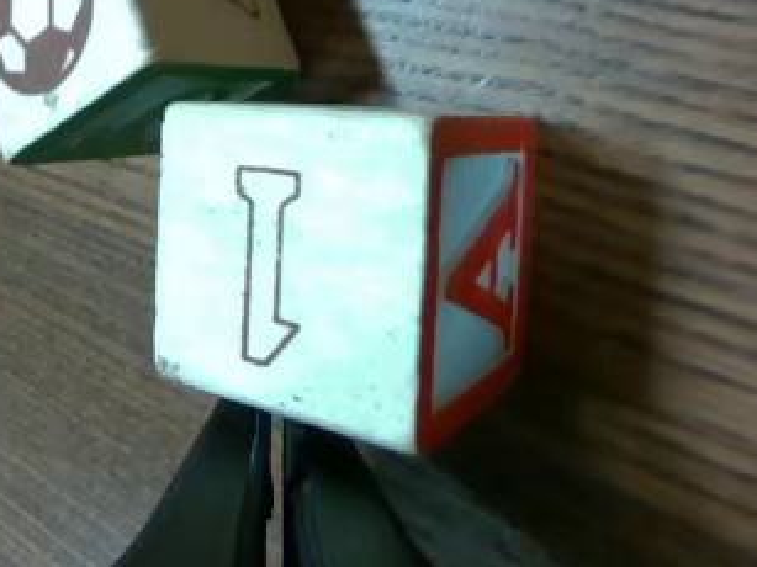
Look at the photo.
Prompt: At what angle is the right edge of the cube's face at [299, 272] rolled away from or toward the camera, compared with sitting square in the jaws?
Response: Toward by 32°

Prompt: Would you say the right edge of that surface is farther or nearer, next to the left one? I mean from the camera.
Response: Nearer

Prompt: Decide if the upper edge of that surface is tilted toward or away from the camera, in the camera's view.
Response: Toward

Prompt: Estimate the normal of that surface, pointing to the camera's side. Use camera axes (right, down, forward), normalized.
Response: (-0.43, 0.18, -0.88)

